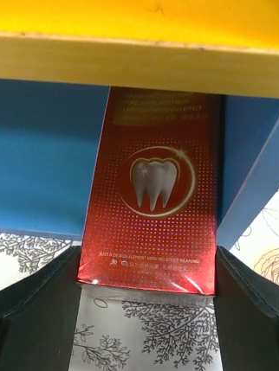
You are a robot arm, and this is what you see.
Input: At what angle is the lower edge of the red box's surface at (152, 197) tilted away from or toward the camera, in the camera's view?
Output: 23° toward
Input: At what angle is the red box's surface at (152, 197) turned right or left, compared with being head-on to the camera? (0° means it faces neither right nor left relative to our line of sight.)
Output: 0°
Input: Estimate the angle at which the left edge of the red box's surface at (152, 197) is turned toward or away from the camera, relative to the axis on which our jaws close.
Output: 0°
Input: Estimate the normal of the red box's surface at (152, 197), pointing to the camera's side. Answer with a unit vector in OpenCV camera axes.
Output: (-0.04, -0.42, -0.91)
